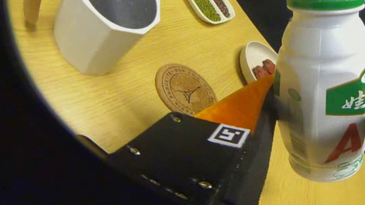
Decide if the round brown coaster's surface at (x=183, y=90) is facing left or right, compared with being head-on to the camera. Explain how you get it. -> Normal (right, down, forward): x=0.48, y=-0.42, z=-0.77
Result: Right
